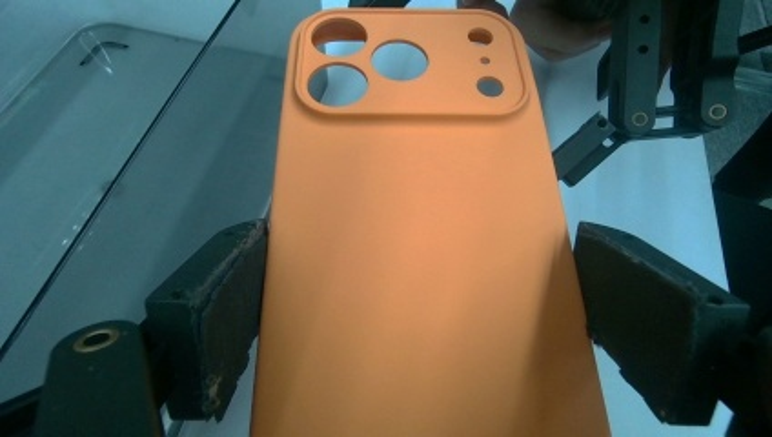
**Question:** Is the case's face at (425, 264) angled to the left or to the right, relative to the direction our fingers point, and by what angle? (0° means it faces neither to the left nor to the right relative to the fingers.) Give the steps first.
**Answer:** Normal (right, down, forward): [0.04, -0.38, -0.92]
Fingers: [0.00, -0.30, 0.95]
Result: 3° to the right

